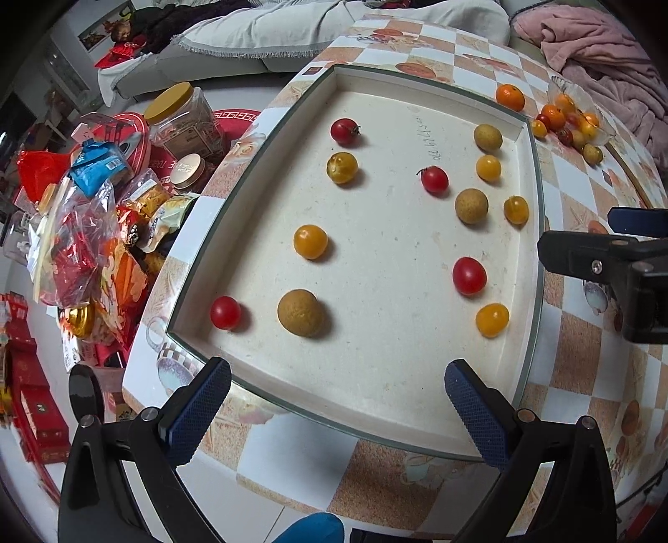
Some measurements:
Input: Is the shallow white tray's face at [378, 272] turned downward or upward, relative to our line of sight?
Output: up
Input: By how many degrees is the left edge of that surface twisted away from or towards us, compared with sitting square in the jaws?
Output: 6° away
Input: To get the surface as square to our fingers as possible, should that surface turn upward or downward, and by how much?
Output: turn it 31° down
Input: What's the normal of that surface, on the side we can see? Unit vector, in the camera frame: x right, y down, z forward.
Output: (-0.10, -0.31, -0.94)
